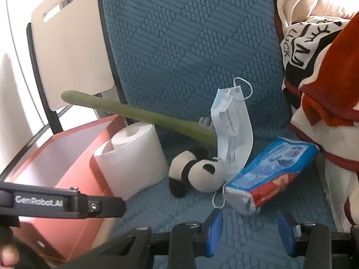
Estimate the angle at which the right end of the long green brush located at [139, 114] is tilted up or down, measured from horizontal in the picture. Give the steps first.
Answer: Ends: right [219, 137]; left [61, 94]
Result: 15° down
